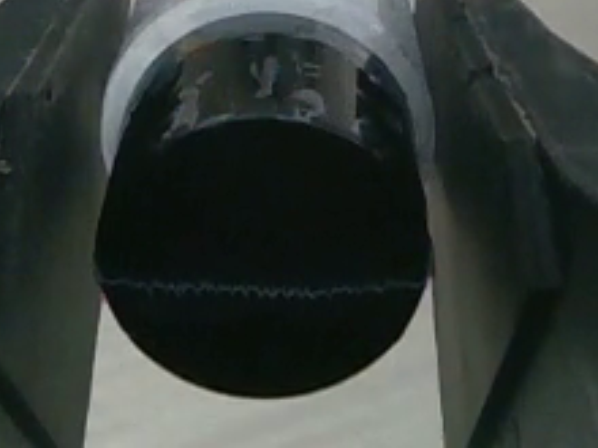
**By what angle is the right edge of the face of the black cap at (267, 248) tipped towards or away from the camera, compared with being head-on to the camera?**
2° towards

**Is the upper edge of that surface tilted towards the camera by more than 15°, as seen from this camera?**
yes

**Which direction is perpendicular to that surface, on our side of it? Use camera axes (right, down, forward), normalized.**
[0.00, 0.51, -0.86]

